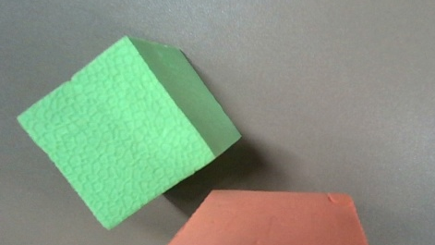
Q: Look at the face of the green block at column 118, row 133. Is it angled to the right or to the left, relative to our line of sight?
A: left
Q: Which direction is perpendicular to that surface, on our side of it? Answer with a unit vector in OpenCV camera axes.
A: (-0.22, 0.06, -0.97)
